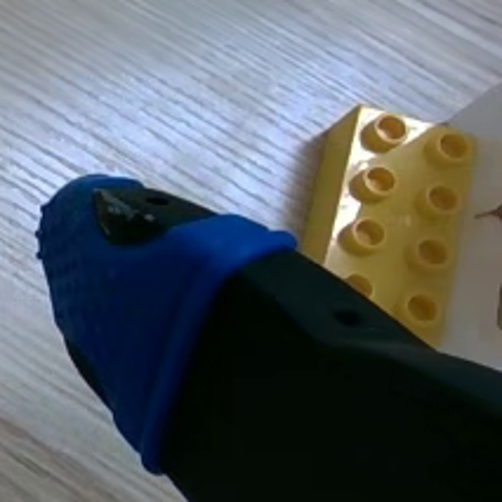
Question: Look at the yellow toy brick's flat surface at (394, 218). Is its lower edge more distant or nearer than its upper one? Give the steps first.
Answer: Normal (right, down, forward): [0.30, -0.24, -0.92]
Result: nearer

